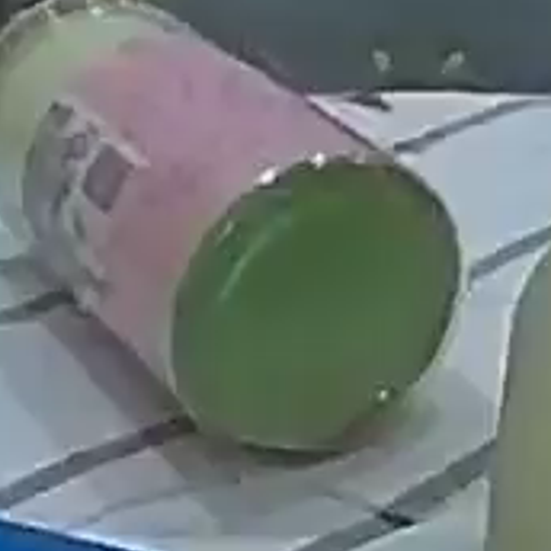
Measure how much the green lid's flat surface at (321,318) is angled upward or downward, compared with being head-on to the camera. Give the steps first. Normal (right, down, forward): [0.44, 0.32, -0.84]
Result: 22° downward
